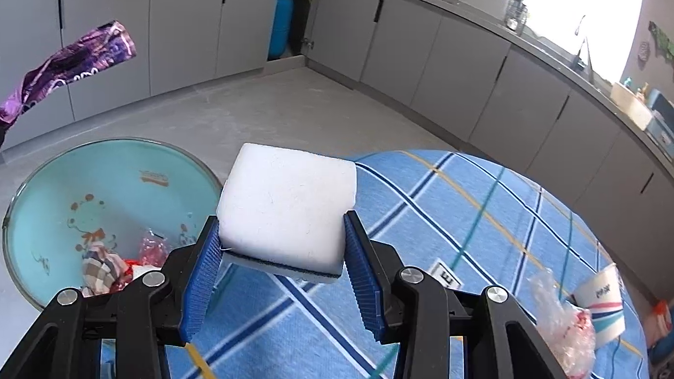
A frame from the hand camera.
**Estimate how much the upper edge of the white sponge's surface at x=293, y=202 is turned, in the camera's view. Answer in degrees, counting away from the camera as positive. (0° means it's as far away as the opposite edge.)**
33

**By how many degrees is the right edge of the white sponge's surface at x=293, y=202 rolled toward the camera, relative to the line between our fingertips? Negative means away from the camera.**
-1

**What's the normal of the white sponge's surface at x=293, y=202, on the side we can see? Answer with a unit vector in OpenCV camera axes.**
(0.16, -0.57, -0.80)

